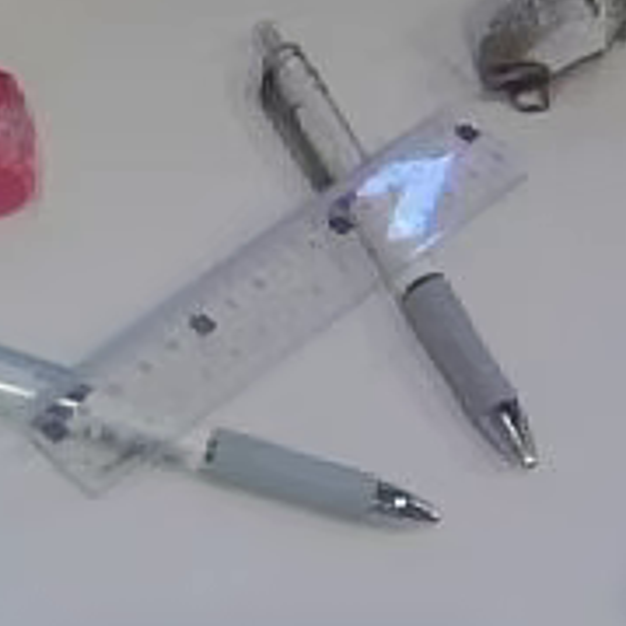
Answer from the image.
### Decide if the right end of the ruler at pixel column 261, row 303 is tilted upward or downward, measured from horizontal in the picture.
Upward

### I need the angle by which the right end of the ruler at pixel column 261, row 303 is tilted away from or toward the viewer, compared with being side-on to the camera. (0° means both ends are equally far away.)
Away from the viewer by 38 deg

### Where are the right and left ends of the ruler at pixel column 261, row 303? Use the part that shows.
column 494, row 133 and column 50, row 457

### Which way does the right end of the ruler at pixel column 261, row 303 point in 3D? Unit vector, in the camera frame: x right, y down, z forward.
[0.64, -0.47, 0.62]

